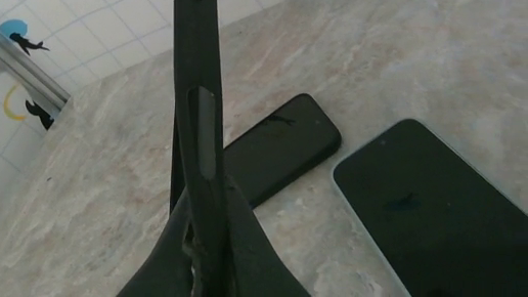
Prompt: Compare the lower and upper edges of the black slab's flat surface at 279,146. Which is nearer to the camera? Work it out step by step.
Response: Normal (right, down, forward): x=-0.52, y=-0.55, z=-0.66
Result: Lower.

